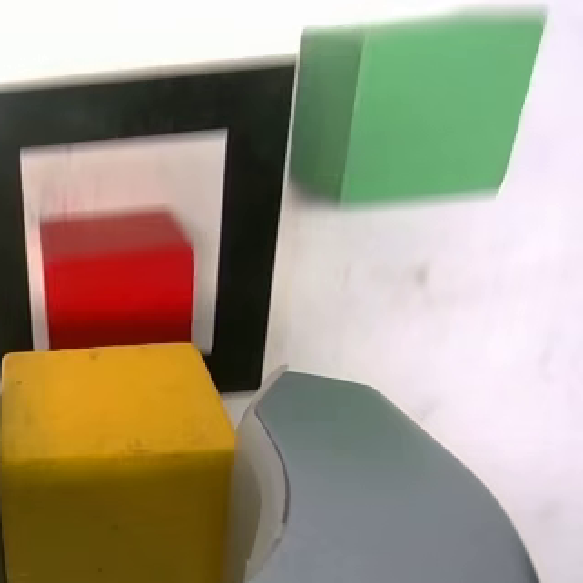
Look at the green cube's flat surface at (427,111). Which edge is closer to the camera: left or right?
Left.
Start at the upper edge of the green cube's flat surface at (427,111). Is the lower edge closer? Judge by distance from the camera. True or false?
False.
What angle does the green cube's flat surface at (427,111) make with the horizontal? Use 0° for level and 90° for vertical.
2°.
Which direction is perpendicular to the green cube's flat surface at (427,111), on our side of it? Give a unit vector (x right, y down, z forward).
x=0.30, y=0.36, z=-0.89
